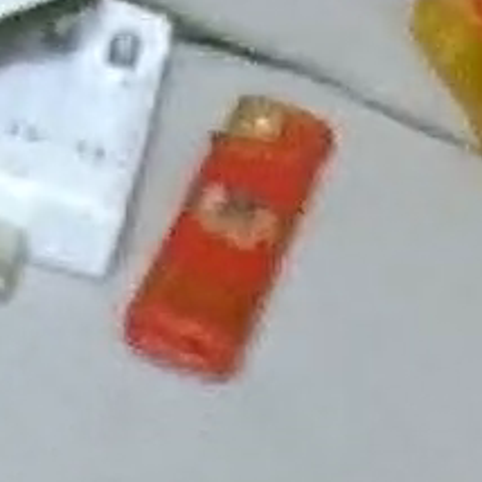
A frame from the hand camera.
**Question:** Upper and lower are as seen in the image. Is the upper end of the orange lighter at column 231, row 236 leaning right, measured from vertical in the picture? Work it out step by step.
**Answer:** Ends: upper column 289, row 103; lower column 172, row 368
Result: yes

